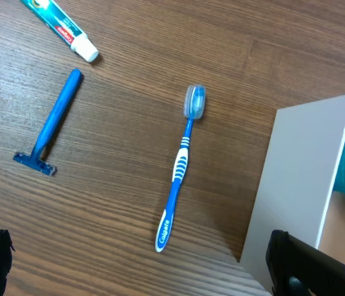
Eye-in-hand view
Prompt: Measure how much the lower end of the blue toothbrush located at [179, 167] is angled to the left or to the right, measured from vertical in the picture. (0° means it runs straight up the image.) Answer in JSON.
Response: {"direction": "left", "degrees": 13}

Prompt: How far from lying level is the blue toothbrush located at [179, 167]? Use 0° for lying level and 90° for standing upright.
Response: 1 deg

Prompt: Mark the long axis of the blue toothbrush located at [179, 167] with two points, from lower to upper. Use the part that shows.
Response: [159, 252] and [199, 84]

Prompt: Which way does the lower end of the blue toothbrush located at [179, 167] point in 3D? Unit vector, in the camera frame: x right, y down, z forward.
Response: (-0.23, 0.97, -0.03)

